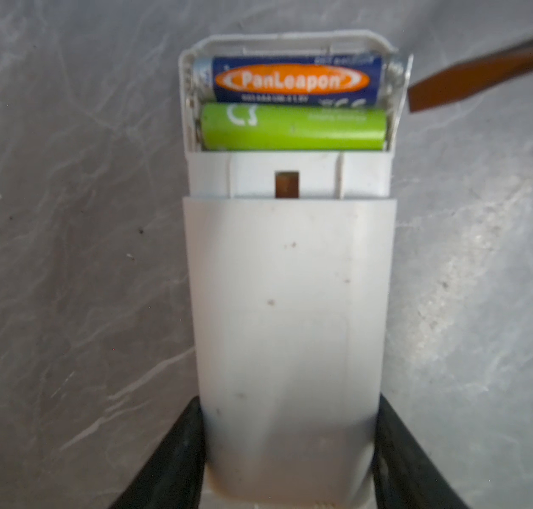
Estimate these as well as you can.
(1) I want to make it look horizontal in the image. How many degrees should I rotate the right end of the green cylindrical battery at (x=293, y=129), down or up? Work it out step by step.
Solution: Ends: right (x=386, y=131); left (x=200, y=126)
Result: turn it up by 1°
